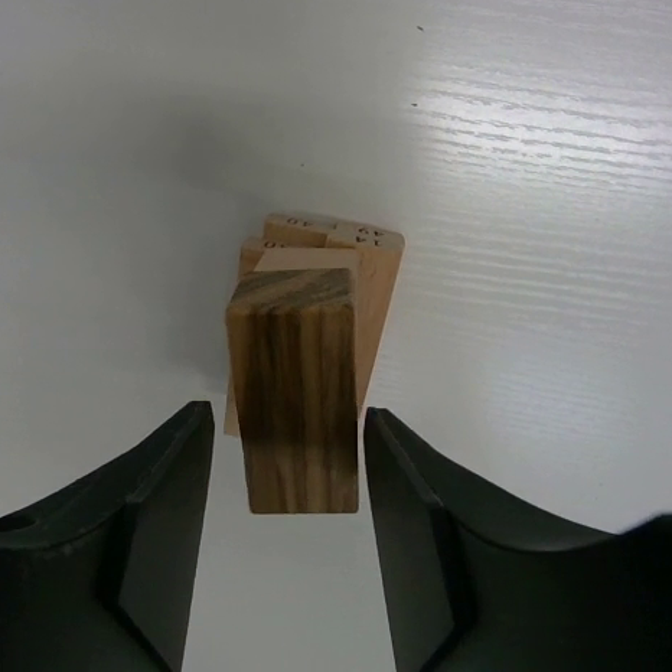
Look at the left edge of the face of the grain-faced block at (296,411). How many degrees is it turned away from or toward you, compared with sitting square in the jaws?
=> away by 5°
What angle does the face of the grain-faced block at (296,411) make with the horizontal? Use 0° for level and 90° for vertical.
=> 2°
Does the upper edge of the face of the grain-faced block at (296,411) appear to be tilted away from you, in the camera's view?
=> no
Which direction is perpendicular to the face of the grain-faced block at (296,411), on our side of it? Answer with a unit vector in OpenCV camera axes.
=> [-0.01, 0.41, -0.91]
